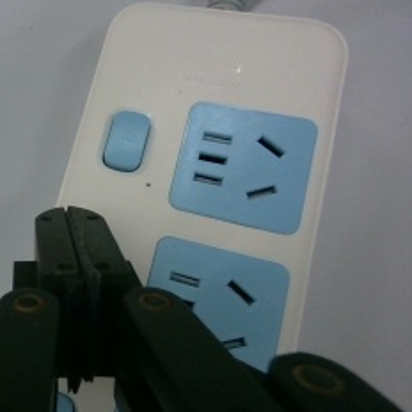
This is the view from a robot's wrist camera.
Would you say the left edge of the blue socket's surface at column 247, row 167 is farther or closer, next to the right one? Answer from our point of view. closer
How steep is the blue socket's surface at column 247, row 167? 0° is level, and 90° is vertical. 1 deg
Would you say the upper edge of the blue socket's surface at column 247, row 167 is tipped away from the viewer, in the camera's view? yep
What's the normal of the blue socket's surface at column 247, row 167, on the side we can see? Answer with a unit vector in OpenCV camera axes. x=0.21, y=-0.25, z=-0.95
